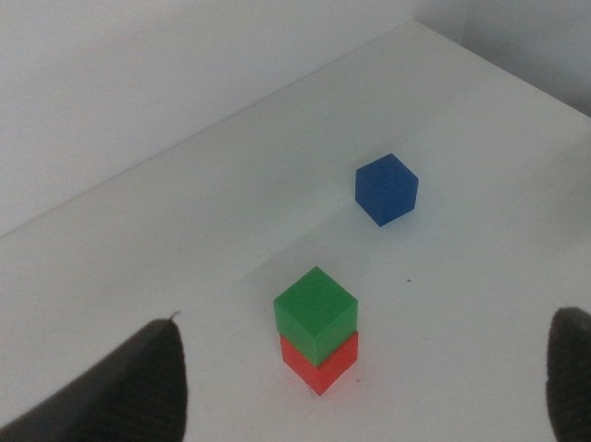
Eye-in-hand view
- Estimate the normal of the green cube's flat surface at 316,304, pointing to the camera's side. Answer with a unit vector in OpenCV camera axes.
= [-0.08, -0.59, -0.80]
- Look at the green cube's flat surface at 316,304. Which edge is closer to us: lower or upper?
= The lower edge.
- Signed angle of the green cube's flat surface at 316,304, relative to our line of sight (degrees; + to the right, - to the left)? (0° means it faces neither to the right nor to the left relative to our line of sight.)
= -4
